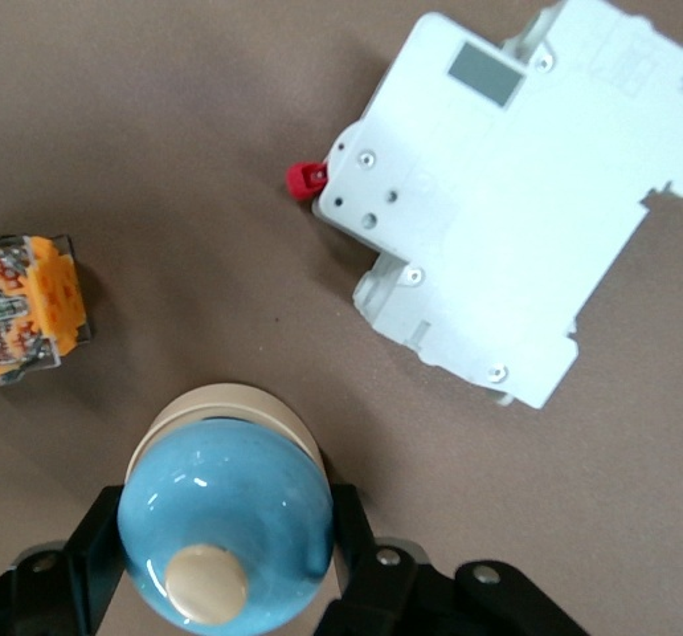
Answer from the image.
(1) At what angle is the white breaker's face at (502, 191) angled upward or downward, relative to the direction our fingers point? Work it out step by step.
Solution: Normal (right, down, forward): x=0.10, y=0.18, z=-0.98
Fingers: x=-0.16, y=-0.11, z=0.98
Result: 4° down
